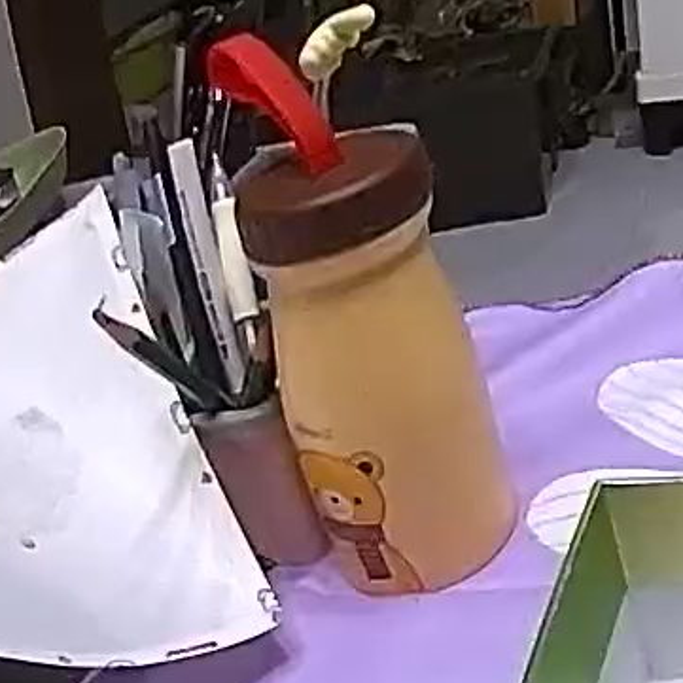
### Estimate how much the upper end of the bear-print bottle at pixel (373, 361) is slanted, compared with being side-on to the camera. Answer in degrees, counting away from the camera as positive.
-23

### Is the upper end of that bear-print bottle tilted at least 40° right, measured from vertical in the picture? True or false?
False

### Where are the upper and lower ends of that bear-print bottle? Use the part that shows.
(315, 133) and (448, 585)

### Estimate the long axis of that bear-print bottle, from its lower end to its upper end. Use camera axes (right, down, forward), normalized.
x=-0.31, y=-0.88, z=-0.35

